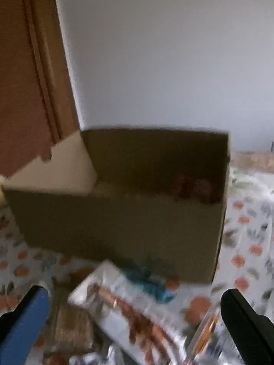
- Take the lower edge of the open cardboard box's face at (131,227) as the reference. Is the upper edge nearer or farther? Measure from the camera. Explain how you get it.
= Normal (right, down, forward): x=-0.33, y=0.52, z=-0.79
Result: nearer
